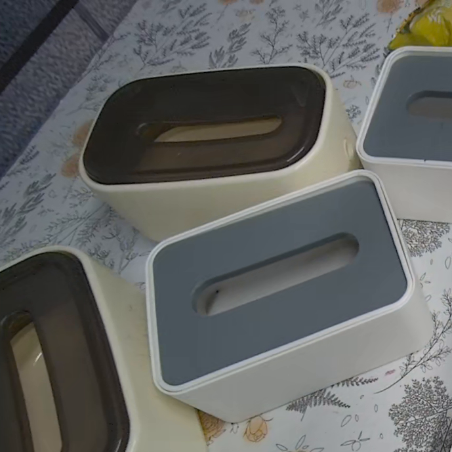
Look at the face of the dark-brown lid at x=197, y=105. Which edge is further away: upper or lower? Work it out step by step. Normal (right, down, forward): (-0.50, -0.59, -0.64)
Result: upper
